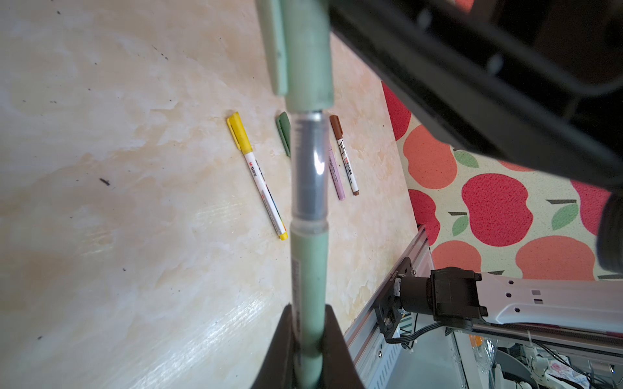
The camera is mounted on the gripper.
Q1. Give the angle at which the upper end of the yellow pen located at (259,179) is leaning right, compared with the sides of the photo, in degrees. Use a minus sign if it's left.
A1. -23

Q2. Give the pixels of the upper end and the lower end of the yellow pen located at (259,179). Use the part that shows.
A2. (230,114) and (285,239)

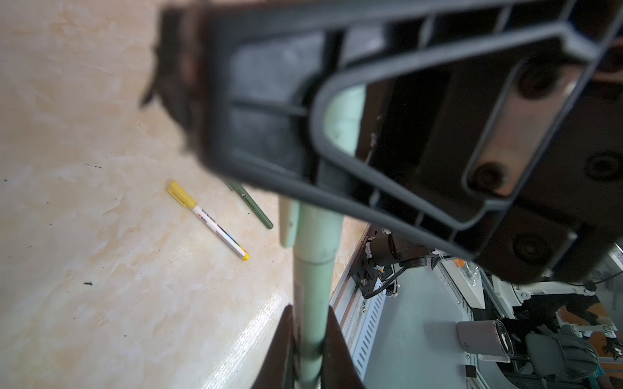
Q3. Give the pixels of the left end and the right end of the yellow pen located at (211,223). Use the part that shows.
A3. (169,184) and (248,258)

